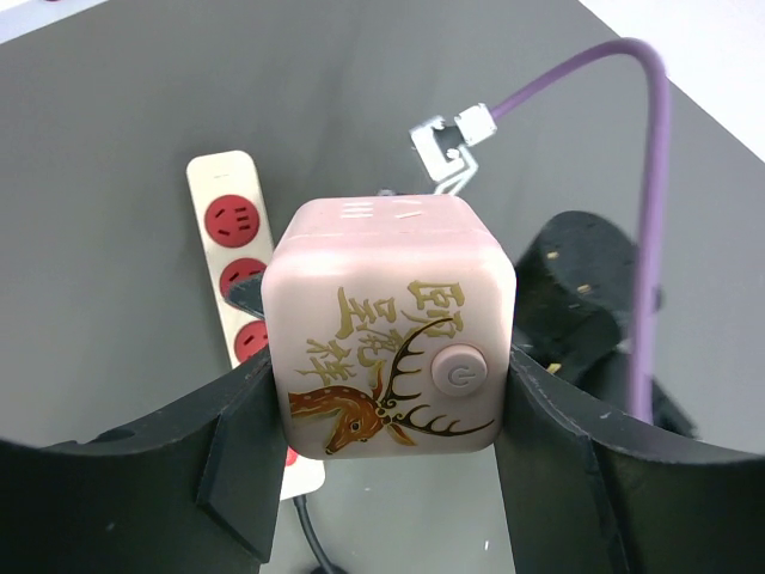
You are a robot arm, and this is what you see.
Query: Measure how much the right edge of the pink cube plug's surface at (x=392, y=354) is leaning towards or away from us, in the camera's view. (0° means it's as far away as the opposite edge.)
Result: away by 2 deg
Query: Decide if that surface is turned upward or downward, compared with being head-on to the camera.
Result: down
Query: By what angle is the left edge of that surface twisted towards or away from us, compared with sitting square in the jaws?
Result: towards by 3 deg
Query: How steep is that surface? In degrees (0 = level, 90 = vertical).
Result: 33 deg
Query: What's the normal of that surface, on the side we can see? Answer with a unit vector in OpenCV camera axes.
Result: [0.02, 0.35, -0.94]
